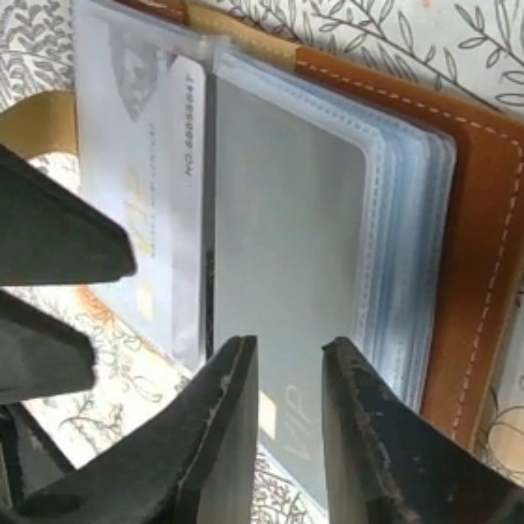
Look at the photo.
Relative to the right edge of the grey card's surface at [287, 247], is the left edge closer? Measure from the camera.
No.
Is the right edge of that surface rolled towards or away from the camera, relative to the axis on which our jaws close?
Towards the camera.
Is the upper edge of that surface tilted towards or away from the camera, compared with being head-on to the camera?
Towards the camera.
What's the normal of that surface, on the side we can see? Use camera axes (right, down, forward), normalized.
x=-0.82, y=0.23, z=-0.52
